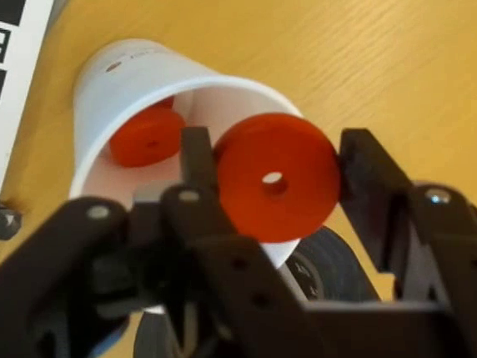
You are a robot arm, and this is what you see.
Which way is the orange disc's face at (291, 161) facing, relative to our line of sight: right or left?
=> Right.
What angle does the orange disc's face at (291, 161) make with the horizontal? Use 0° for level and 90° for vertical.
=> 18 deg.
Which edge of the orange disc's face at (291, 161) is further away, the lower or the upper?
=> The lower edge.
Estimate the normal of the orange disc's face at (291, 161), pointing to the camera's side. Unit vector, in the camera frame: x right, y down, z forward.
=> [0.10, 0.36, -0.93]
